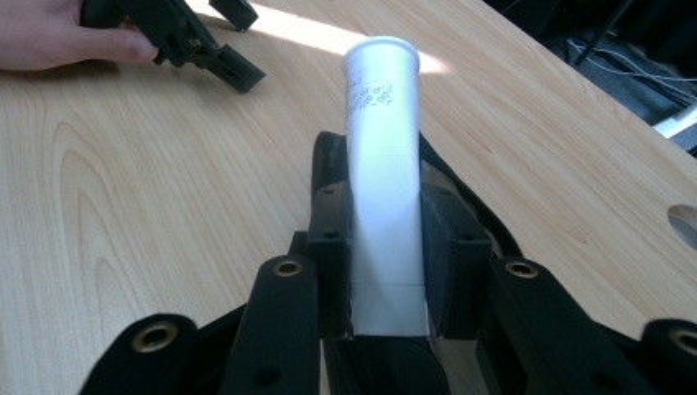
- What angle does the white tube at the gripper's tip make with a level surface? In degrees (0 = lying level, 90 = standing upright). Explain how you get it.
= Ends: lower <389, 334>; upper <380, 36>
Axis, upper to lower (right, down, forward): x=0.00, y=0.95, z=-0.30
Up: x=0.15, y=-0.56, z=-0.81
Result: 17 deg
